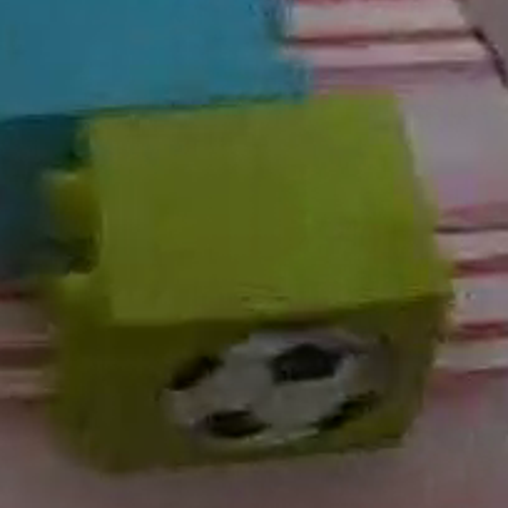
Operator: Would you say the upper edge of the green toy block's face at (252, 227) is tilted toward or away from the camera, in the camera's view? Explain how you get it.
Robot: Normal (right, down, forward): [0.10, -0.62, -0.78]
Result: away
